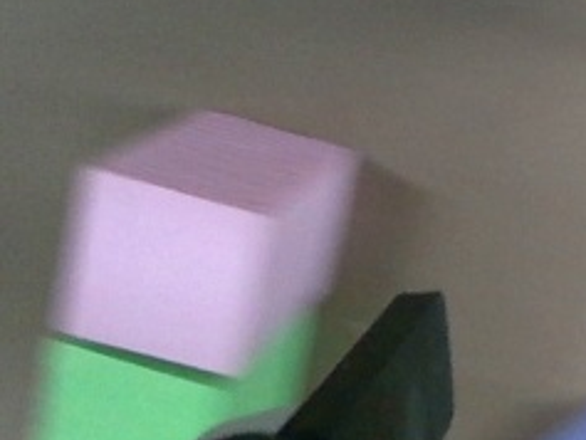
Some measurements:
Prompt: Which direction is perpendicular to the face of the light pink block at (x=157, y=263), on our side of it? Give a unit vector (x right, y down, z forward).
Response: (-0.45, 0.36, -0.82)

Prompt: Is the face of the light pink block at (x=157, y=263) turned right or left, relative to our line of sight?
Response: Left

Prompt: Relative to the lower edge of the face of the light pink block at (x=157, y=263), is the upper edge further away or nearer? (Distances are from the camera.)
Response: Nearer

